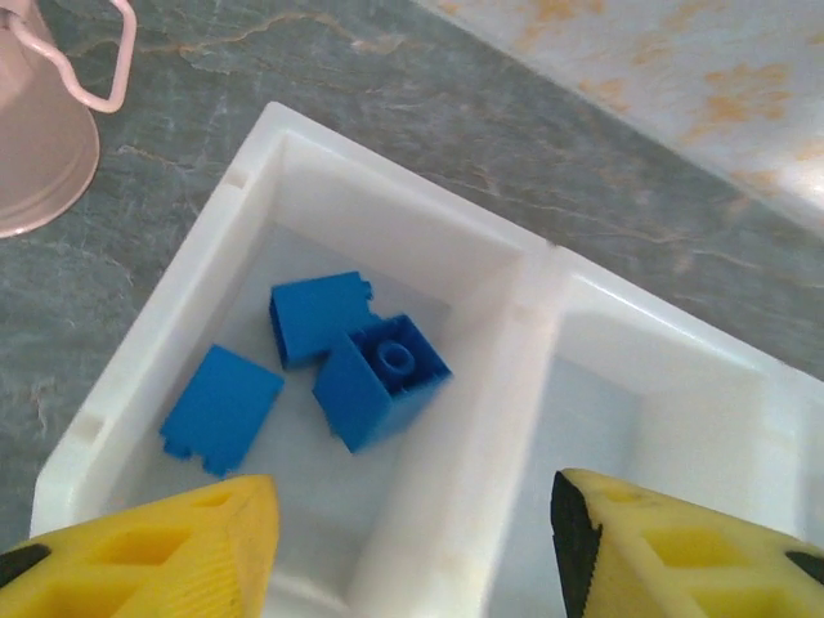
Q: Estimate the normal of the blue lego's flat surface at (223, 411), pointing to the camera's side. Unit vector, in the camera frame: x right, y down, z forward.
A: (0.27, -0.24, -0.93)
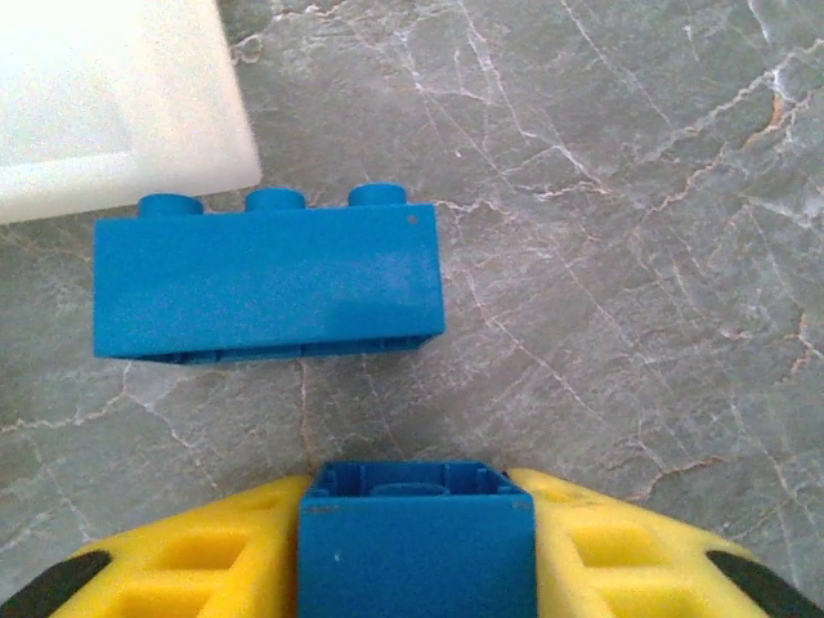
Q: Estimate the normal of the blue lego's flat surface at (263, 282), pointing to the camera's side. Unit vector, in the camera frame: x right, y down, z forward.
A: (0.09, -0.15, -0.99)
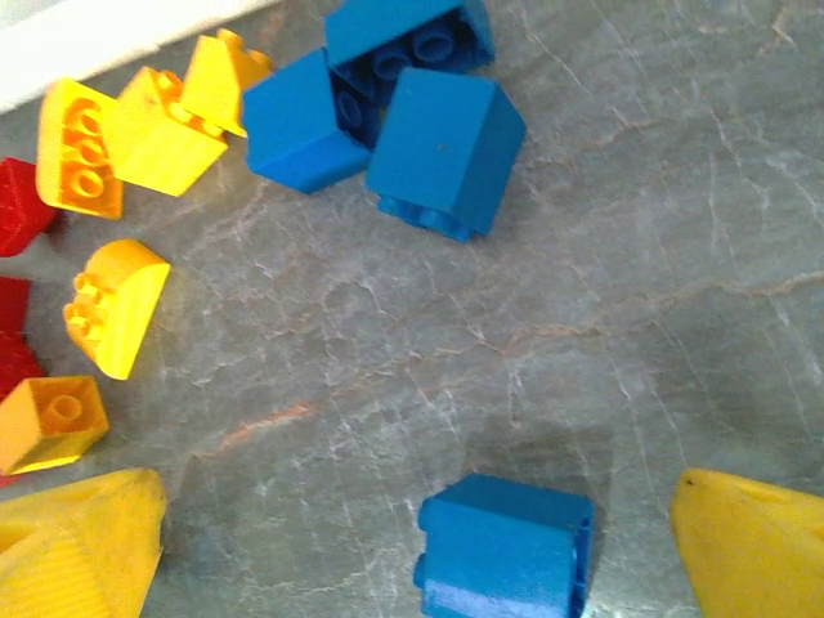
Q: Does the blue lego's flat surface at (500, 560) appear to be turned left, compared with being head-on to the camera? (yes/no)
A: Yes
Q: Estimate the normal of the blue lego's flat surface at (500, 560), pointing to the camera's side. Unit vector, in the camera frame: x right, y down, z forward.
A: (-0.47, -0.08, -0.88)
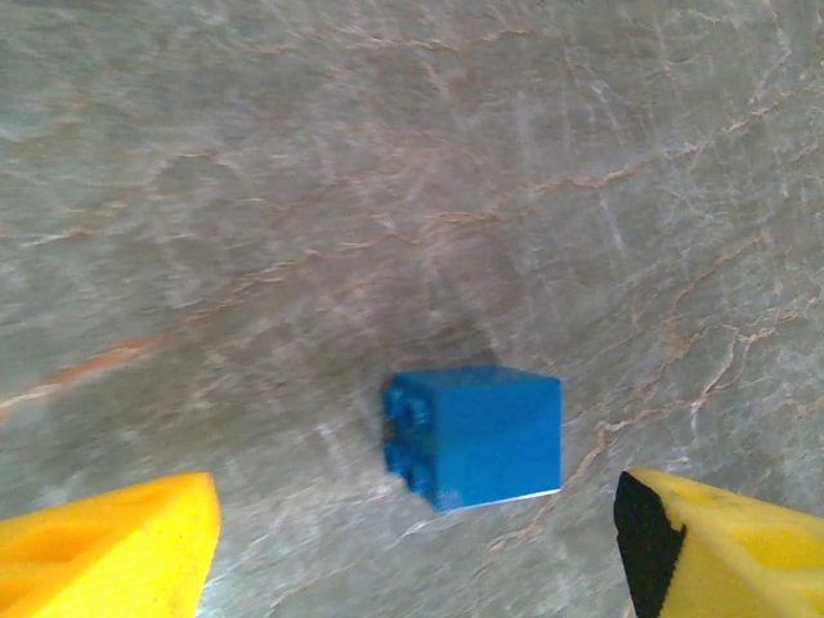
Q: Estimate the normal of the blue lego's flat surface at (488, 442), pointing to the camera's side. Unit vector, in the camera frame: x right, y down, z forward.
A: (0.37, 0.03, -0.93)
